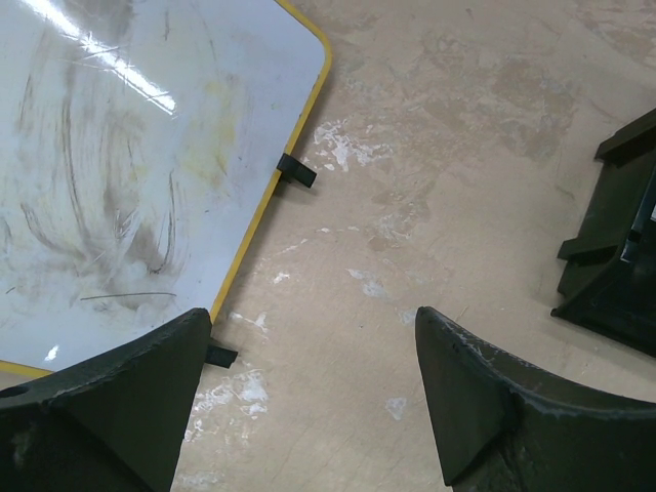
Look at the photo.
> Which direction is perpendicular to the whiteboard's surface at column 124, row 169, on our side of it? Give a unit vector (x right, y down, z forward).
(0.51, 0.08, -0.86)
